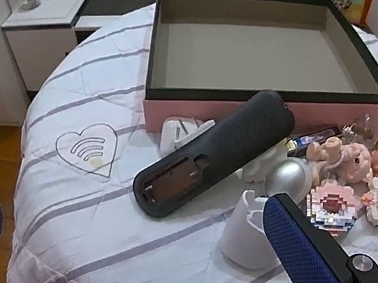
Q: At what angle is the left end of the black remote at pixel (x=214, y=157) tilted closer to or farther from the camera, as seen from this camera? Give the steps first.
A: Ends: left (x=139, y=205); right (x=285, y=104)
Axis, right to left (right, down, forward): x=-0.82, y=0.57, z=0.07
Result: 2 degrees farther
